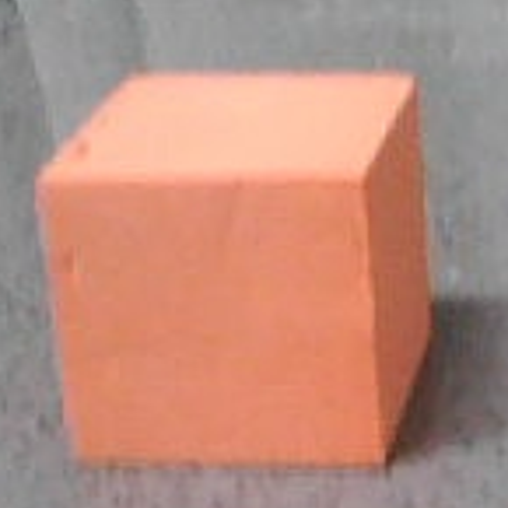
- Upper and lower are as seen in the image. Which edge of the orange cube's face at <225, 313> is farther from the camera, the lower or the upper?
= The lower edge.
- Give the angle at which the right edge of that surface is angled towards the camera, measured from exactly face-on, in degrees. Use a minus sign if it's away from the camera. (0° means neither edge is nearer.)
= 15
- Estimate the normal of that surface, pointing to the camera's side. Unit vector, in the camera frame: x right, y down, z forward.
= (-0.22, 0.39, -0.89)
